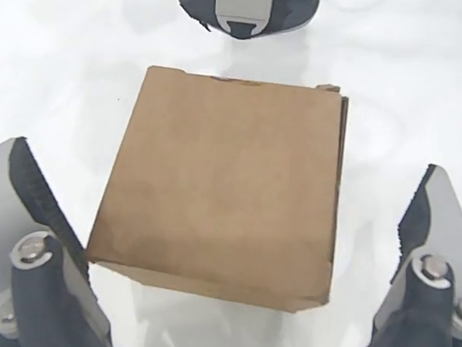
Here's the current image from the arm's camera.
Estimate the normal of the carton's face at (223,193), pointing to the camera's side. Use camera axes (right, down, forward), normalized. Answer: [-0.04, -0.36, -0.93]
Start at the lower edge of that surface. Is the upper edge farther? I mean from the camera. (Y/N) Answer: Y
